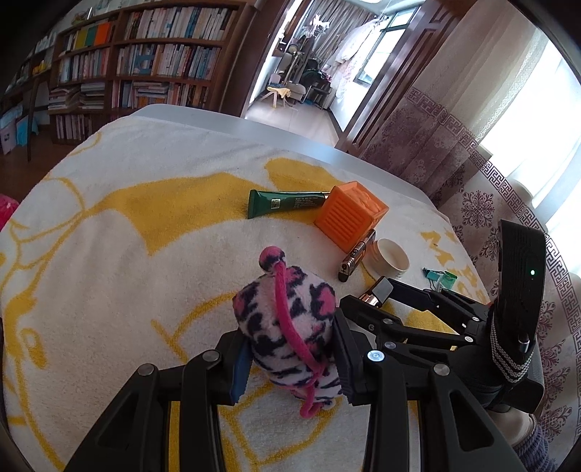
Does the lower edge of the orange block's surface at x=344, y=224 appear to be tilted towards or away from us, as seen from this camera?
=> Away.
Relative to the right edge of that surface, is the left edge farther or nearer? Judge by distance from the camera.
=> Farther.
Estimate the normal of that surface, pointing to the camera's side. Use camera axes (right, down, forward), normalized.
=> x=-0.61, y=0.29, z=-0.74
